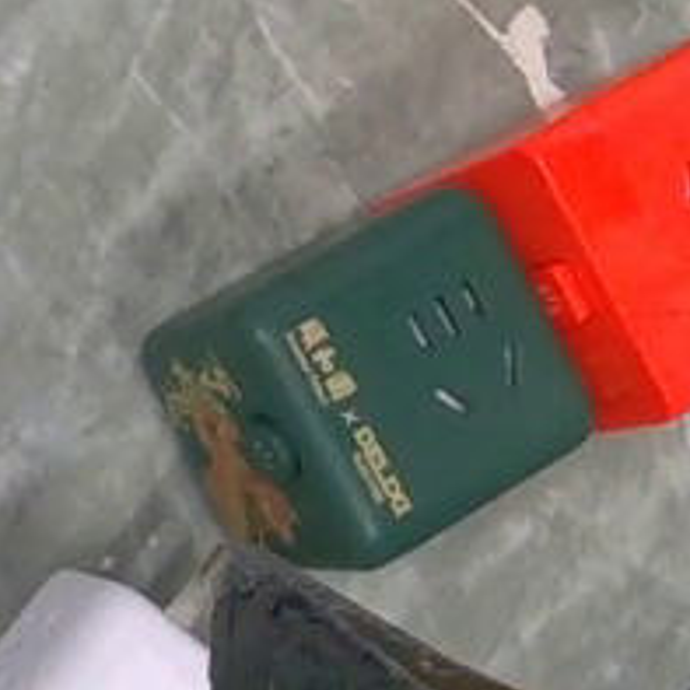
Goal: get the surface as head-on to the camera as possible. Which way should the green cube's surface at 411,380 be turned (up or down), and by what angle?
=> Turn it 6° down
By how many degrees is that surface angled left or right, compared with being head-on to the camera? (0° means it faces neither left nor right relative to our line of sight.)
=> 28° right
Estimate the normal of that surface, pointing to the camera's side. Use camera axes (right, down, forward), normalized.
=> (0.44, -0.11, -0.89)
